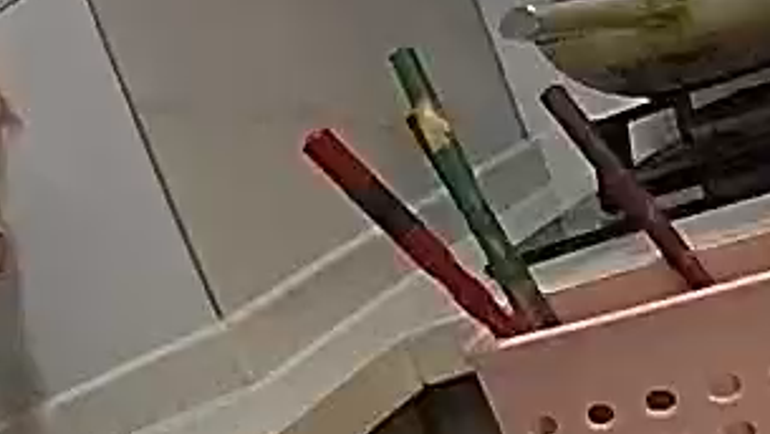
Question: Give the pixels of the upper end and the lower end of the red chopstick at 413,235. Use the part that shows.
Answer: 309,132 and 516,340

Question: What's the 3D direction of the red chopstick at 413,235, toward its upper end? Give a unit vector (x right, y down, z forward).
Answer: [-0.68, -0.69, -0.23]

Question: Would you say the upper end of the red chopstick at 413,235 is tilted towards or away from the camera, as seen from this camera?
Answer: Towards.

